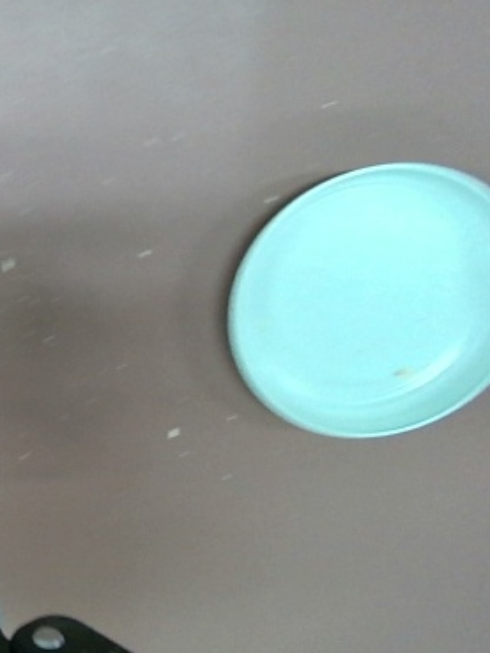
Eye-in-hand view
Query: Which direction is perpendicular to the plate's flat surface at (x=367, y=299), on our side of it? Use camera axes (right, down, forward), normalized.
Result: [0.32, 0.30, -0.90]
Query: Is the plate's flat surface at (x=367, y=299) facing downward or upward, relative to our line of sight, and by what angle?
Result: 17° downward
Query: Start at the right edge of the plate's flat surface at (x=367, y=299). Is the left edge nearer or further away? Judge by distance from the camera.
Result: nearer
